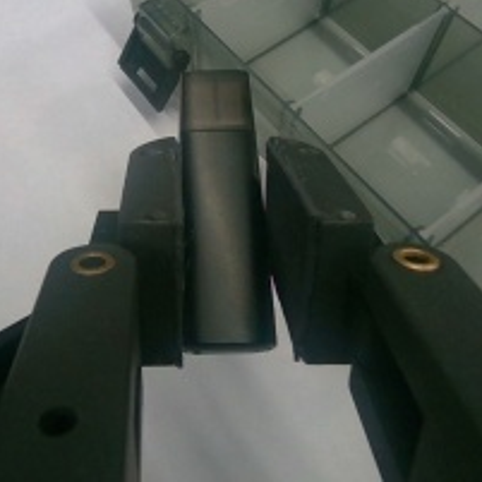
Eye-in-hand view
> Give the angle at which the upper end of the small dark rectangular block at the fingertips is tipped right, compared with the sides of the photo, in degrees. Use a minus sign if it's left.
-3
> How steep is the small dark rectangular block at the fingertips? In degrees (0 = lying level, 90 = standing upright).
5 degrees
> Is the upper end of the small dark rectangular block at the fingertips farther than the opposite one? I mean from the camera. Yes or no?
yes
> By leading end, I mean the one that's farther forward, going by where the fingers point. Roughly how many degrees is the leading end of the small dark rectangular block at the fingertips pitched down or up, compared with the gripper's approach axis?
up by 41 degrees
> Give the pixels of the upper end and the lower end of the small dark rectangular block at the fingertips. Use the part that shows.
(216,68) and (233,352)
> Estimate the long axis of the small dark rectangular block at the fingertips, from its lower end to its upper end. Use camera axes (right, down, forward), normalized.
x=-0.06, y=-0.90, z=0.43
